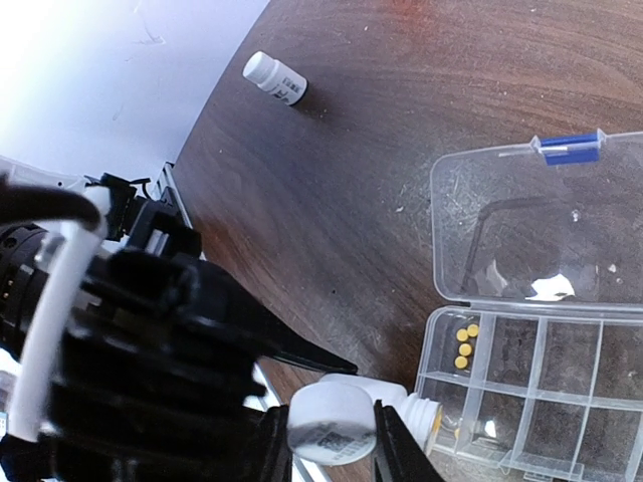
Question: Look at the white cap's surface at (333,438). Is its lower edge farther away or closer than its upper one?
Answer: farther away

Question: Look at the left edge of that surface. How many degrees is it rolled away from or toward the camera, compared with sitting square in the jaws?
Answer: 3 deg toward

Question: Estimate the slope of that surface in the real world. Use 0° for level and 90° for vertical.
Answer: 62 deg

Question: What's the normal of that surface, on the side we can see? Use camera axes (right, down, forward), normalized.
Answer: x=0.04, y=0.38, z=-0.92

